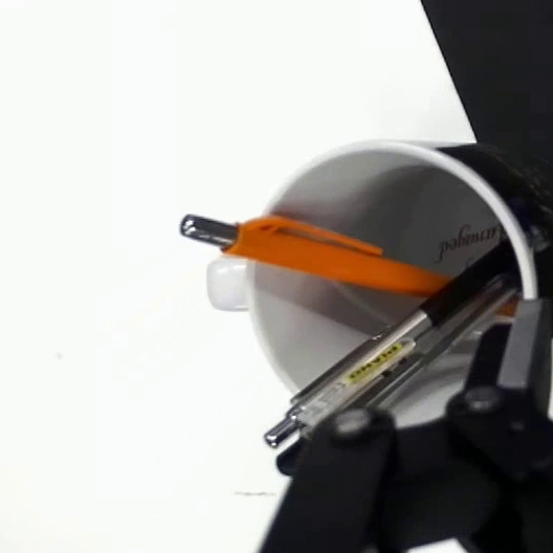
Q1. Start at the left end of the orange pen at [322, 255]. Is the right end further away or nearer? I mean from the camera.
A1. further away

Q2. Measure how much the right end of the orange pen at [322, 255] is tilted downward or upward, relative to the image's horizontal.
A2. down by 14°

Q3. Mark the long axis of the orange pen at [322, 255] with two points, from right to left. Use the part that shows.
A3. [446, 287] and [182, 220]

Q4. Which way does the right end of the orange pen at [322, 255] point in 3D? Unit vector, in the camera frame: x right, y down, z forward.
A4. x=0.88, y=0.22, z=0.43

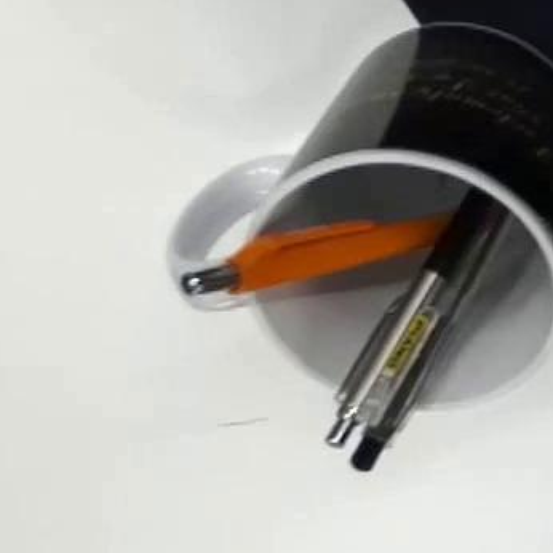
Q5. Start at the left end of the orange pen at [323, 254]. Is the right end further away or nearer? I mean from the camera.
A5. further away

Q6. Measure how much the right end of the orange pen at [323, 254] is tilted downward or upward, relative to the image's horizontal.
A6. up by 12°

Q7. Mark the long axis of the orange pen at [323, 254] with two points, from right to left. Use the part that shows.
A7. [451, 225] and [181, 285]

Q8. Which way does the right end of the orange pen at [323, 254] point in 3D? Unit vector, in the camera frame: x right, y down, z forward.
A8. x=0.79, y=-0.20, z=0.58

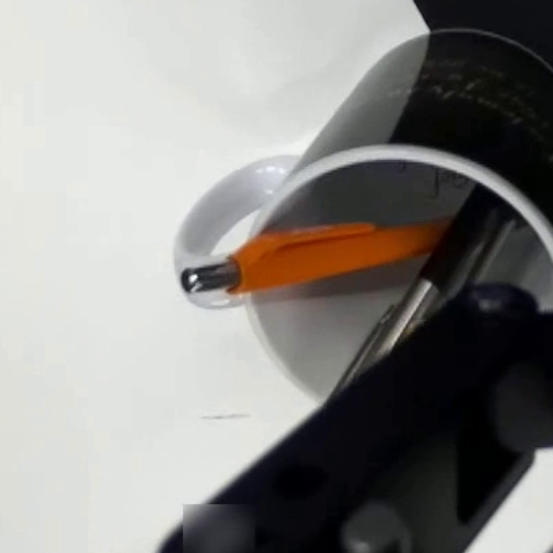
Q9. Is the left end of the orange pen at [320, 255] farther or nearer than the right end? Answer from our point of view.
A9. nearer

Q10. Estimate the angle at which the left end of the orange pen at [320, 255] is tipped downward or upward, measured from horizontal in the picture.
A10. down by 10°

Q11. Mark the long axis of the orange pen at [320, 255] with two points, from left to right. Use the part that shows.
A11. [180, 281] and [451, 231]

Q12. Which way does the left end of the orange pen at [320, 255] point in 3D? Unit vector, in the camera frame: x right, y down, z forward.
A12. x=-0.80, y=0.15, z=-0.59

